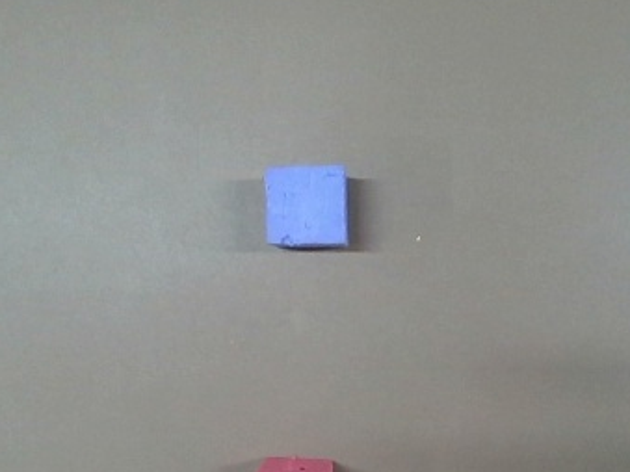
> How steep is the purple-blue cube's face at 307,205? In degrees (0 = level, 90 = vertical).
1 deg
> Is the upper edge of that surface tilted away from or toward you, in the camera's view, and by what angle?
away by 5 deg
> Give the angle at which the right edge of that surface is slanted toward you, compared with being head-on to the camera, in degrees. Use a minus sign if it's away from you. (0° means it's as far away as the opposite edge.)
4
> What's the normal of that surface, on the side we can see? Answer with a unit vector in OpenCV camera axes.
x=-0.06, y=-0.04, z=-1.00
